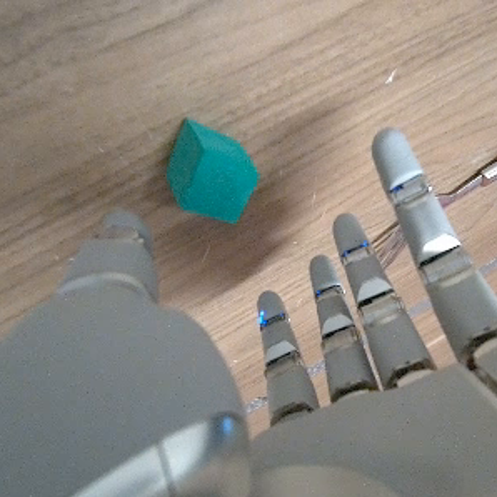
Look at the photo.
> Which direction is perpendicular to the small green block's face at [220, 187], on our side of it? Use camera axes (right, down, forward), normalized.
x=0.35, y=0.56, z=-0.75
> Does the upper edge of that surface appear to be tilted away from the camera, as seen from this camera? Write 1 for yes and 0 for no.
0
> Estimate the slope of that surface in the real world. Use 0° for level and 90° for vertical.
4 degrees
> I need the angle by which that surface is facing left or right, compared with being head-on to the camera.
right by 19 degrees
